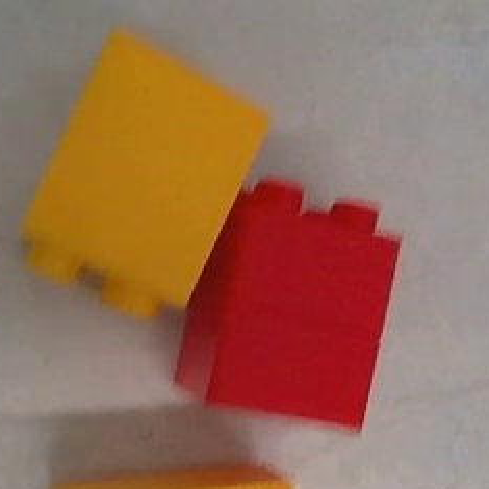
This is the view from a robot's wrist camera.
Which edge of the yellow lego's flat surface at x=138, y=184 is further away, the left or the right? Right.
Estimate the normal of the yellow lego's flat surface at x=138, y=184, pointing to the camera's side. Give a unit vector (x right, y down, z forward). x=0.28, y=-0.05, z=-0.96
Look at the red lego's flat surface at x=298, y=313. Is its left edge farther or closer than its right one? Closer.
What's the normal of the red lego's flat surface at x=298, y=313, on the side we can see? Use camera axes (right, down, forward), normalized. x=0.27, y=-0.05, z=-0.96
